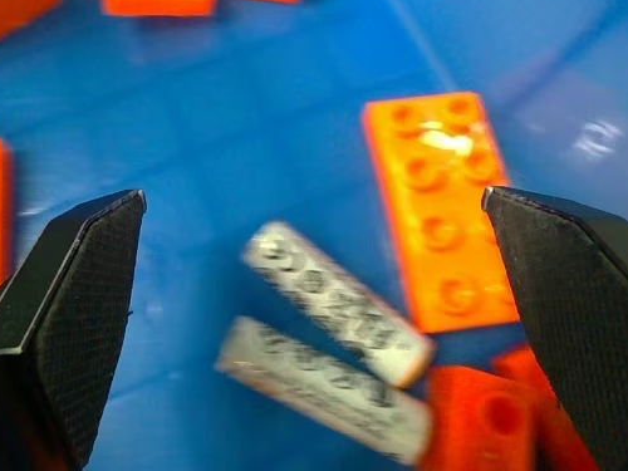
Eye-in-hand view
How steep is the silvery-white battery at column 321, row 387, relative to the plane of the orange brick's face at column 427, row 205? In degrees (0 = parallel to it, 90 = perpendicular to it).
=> 3 degrees
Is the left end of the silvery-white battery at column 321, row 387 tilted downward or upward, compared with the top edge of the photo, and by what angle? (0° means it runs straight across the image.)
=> 26 degrees up
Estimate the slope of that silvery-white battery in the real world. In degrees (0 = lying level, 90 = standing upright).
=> 1 degree
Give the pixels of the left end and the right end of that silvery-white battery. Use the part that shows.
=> column 225, row 340 and column 429, row 441
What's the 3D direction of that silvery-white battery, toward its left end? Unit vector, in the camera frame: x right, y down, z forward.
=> [-0.92, -0.40, 0.00]
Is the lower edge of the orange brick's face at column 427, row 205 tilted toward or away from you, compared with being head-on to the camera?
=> toward
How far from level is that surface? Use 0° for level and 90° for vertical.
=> 6 degrees
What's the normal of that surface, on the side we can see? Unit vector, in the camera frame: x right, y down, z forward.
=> [0.05, -0.25, -0.97]
